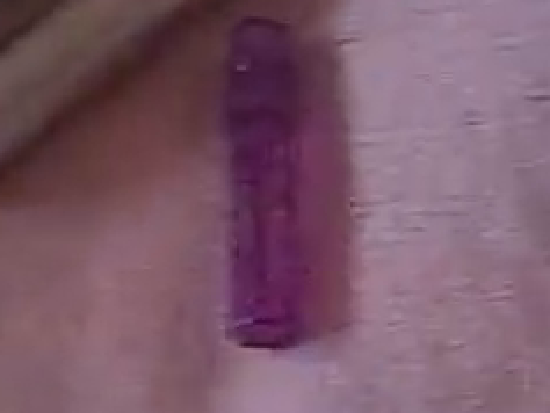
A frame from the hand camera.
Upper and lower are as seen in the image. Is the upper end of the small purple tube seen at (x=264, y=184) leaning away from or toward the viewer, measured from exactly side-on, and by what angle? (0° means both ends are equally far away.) 31° away
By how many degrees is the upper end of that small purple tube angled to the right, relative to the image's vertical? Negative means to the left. -1
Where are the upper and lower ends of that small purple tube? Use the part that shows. (x=263, y=19) and (x=267, y=349)
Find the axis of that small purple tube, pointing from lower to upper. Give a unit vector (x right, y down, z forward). [-0.01, -0.87, 0.50]
